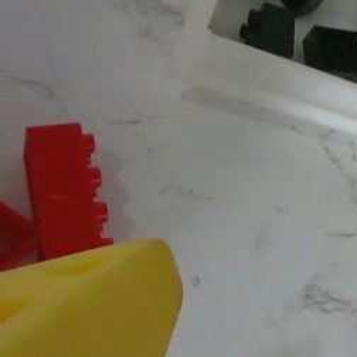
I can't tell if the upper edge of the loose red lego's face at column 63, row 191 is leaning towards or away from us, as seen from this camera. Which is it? Away.
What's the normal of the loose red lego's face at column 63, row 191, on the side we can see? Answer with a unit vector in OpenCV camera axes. x=0.17, y=-0.33, z=-0.93
